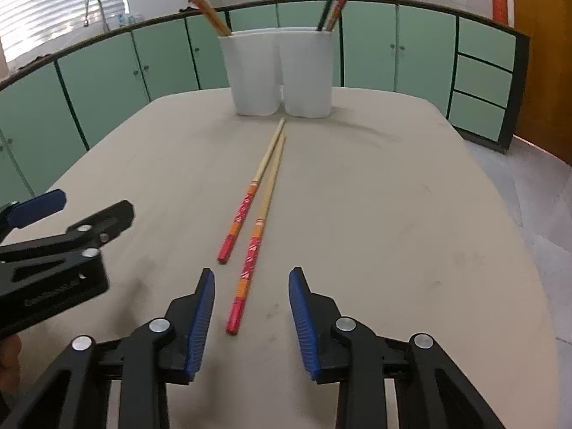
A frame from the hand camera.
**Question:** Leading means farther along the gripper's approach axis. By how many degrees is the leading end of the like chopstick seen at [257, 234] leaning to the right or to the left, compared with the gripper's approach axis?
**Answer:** Right by 13°.

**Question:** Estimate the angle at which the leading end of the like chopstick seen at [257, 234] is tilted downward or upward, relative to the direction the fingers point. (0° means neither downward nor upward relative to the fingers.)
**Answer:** Up by 27°.

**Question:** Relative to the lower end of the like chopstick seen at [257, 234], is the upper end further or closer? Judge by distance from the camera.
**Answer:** Further.

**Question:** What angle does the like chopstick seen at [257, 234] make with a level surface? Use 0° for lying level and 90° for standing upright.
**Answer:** 1°.

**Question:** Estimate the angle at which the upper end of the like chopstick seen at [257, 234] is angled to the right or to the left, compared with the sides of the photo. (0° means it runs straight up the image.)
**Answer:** Right by 15°.

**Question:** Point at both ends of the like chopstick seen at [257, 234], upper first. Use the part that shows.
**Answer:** [283, 133] and [230, 334]

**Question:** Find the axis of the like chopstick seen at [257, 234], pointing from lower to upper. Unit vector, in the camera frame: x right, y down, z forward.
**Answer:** [0.11, -0.67, 0.73]

